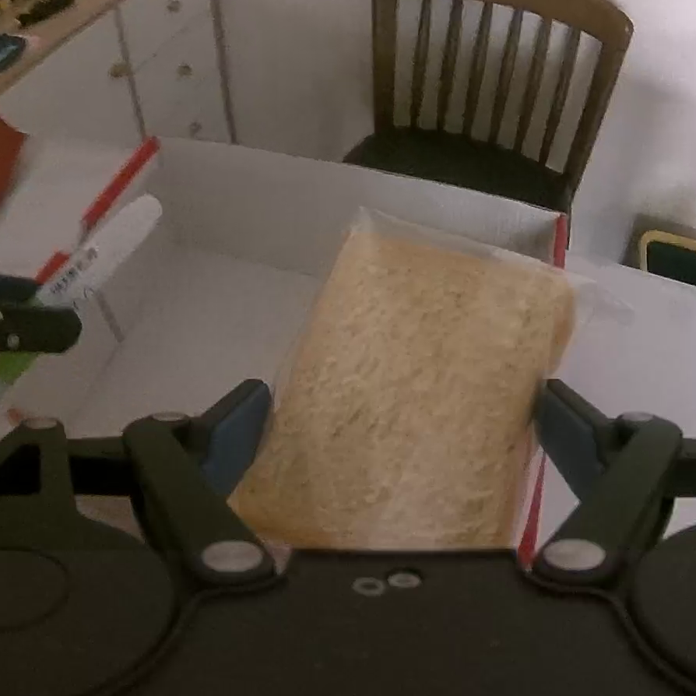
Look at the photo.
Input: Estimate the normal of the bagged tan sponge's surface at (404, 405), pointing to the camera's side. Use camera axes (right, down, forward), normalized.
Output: (-0.12, -0.41, -0.90)
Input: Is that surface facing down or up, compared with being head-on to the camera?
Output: up
